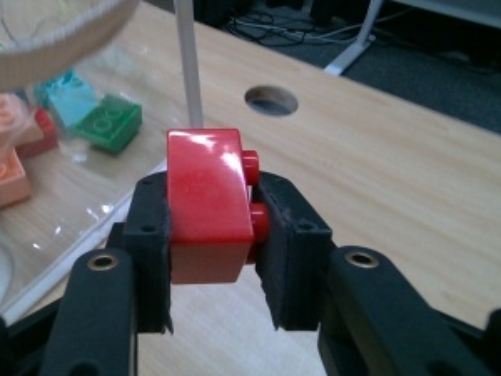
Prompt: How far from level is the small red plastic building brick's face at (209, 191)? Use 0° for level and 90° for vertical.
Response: 10 deg.

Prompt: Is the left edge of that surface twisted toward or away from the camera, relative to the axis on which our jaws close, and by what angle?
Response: Away by 1 deg.

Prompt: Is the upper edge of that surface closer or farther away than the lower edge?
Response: Farther away.

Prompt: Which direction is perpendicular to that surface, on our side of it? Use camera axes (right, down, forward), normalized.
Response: [0.15, -0.52, -0.84]

